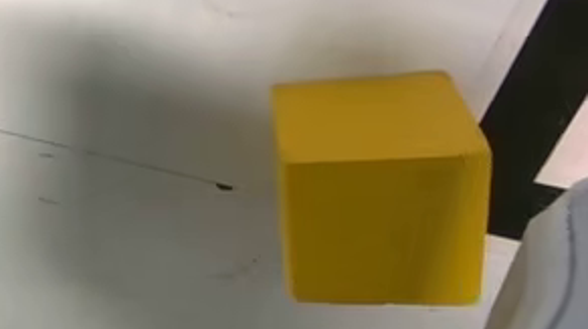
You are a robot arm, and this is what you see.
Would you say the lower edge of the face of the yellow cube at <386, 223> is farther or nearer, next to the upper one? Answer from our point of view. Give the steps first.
Normal (right, down, forward): x=0.07, y=0.49, z=-0.87
Result: farther
